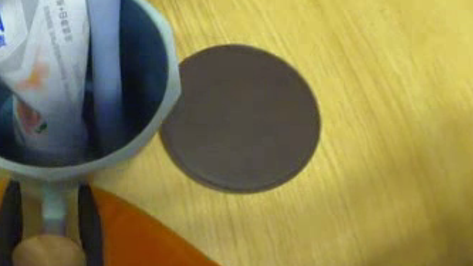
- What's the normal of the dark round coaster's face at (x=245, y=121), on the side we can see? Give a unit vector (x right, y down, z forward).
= x=0.35, y=-0.29, z=-0.89
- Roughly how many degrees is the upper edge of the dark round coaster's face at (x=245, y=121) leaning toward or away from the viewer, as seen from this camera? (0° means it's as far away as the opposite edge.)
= away by 20°
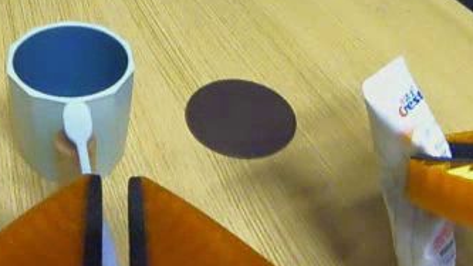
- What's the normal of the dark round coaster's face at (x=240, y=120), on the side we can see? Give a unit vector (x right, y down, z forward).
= x=0.24, y=-0.60, z=-0.77
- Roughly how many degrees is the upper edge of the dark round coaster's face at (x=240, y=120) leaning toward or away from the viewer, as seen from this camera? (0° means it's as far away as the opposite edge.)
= away by 40°
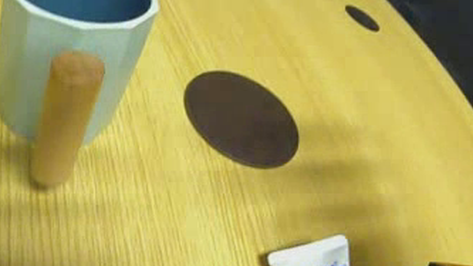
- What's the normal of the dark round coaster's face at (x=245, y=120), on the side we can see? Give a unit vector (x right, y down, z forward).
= x=0.46, y=-0.58, z=-0.67
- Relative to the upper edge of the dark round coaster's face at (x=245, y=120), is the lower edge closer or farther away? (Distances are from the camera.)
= closer
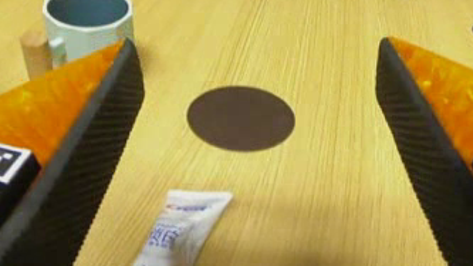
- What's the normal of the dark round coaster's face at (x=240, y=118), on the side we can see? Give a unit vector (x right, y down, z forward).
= x=0.13, y=-0.63, z=-0.77
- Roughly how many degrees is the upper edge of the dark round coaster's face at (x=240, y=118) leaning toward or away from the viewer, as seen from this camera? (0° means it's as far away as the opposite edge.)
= away by 41°
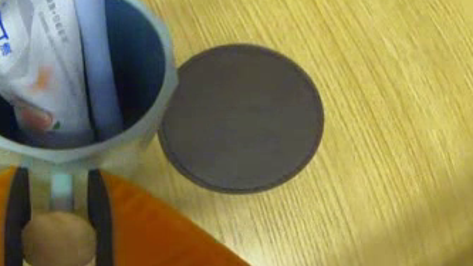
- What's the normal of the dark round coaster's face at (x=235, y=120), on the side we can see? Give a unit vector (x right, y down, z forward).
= x=0.25, y=-0.22, z=-0.94
